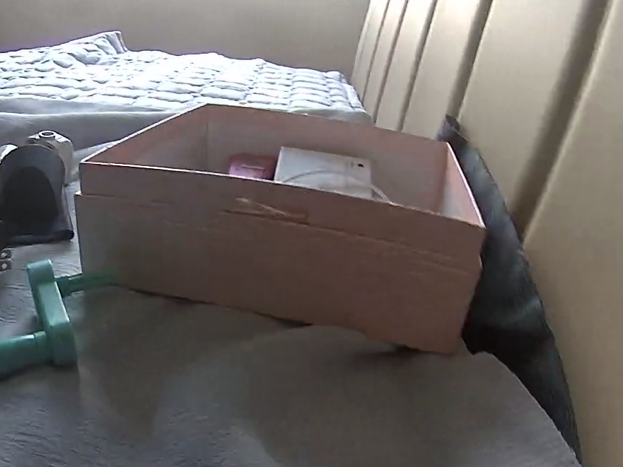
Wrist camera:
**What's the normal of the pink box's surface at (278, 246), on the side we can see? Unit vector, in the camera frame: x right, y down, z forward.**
x=-0.15, y=0.33, z=-0.93

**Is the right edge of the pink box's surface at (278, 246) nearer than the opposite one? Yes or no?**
Yes

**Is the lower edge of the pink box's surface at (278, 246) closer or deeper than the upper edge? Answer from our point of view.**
Deeper

